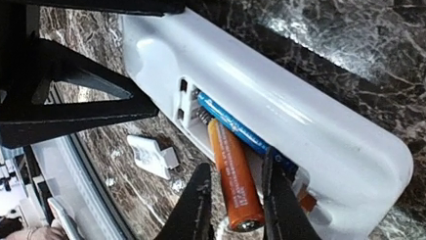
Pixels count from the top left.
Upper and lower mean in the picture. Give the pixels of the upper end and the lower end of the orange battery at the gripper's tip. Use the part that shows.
217,116 and 251,230
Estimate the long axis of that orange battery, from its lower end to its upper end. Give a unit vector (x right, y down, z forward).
(-0.19, -0.72, 0.67)
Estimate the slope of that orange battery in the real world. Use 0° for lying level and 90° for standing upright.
30 degrees
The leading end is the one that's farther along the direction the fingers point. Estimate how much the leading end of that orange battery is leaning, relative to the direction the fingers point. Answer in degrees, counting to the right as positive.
-14
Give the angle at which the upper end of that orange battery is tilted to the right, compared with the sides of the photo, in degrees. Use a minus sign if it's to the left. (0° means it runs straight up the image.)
-17
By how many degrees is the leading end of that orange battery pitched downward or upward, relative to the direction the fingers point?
2 degrees up
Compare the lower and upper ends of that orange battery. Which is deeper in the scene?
Upper
